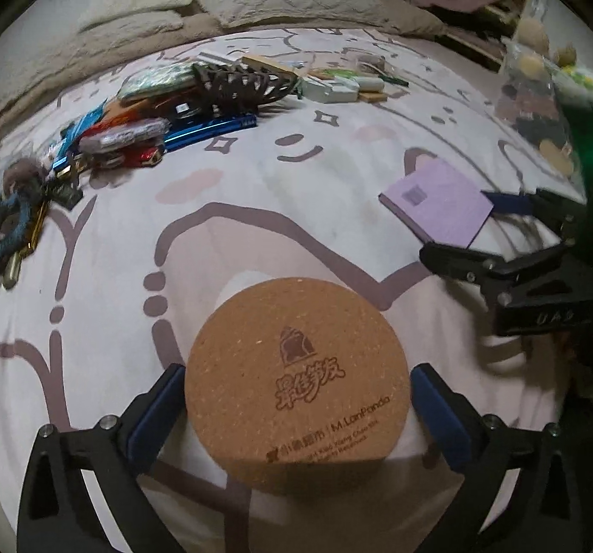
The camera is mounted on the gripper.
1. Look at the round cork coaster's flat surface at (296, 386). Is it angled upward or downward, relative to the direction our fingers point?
up
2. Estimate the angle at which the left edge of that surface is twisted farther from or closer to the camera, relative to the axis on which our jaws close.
closer by 5 degrees
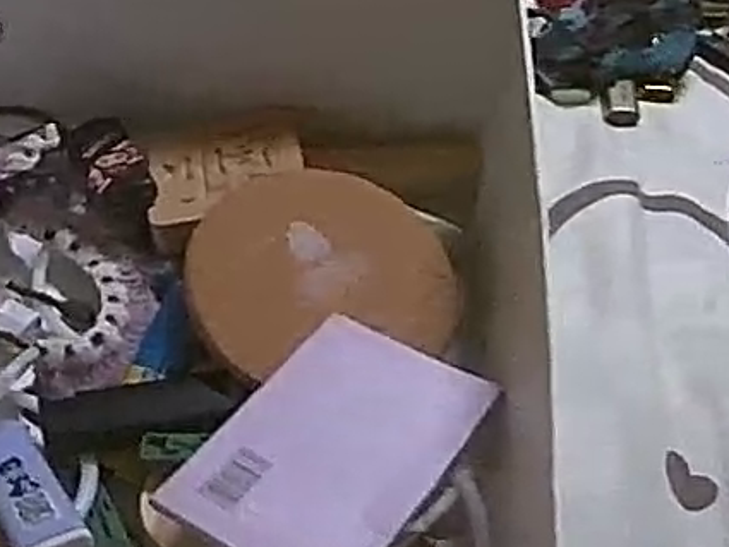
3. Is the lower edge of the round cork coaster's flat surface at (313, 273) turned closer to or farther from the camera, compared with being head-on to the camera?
closer
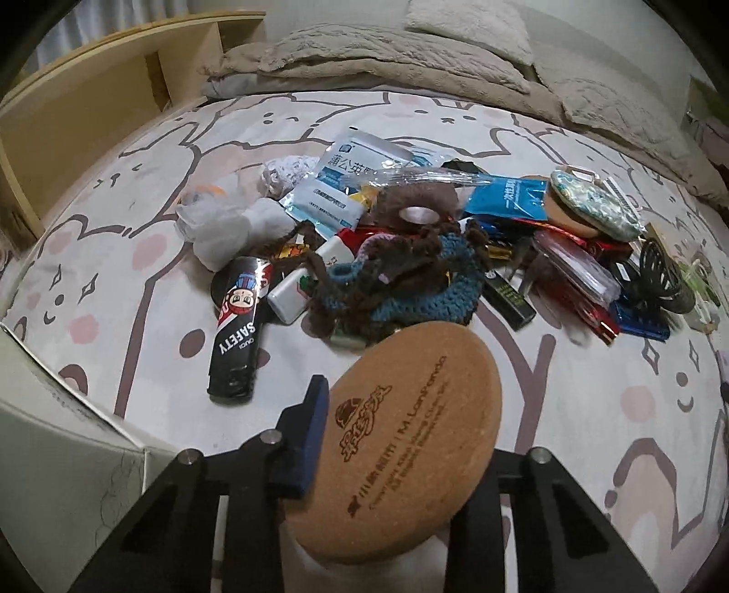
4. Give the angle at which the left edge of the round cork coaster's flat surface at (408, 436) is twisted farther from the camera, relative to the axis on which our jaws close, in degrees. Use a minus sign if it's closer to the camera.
31
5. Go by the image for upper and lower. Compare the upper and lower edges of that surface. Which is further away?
upper
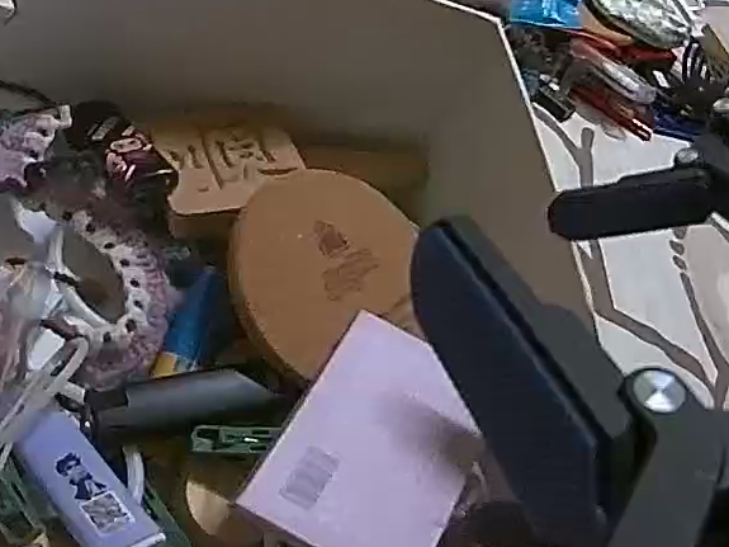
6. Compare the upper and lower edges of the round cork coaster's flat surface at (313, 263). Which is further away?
upper
